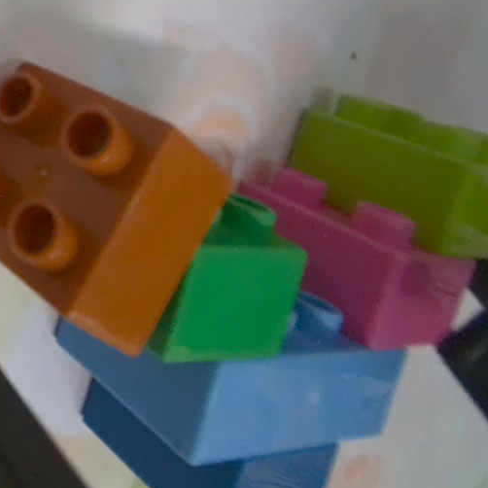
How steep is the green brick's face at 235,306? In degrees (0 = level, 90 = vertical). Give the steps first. Normal (right, down, forward): x=0.80, y=0.40, z=-0.44
Up: x=0.80, y=0.41, z=-0.44
Result: 1 degree
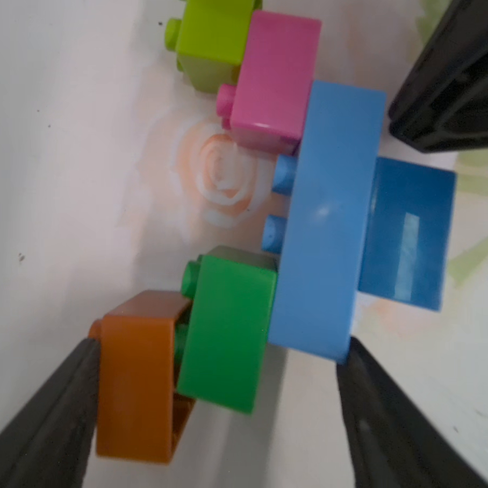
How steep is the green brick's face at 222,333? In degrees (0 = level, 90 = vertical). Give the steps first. Normal (right, down, forward): x=-0.01, y=0.14, z=-0.99
Up: x=-0.05, y=0.08, z=-1.00
Result: 4 degrees
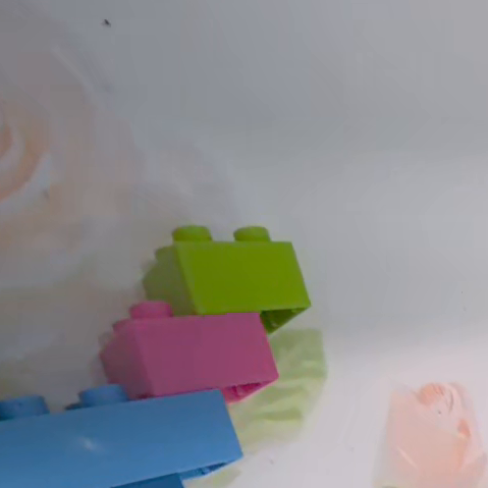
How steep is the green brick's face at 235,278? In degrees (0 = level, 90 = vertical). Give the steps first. Normal (right, down, forward): x=0.29, y=-0.38, z=-0.88
Up: x=0.34, y=-0.36, z=-0.87
Result: 3 degrees
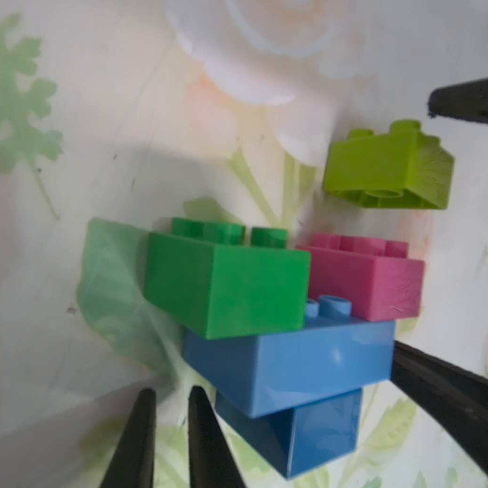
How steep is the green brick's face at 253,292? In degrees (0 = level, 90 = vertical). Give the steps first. Normal (right, down, forward): x=0.60, y=0.09, z=-0.79
Up: x=0.66, y=0.11, z=-0.74
Result: 5 degrees
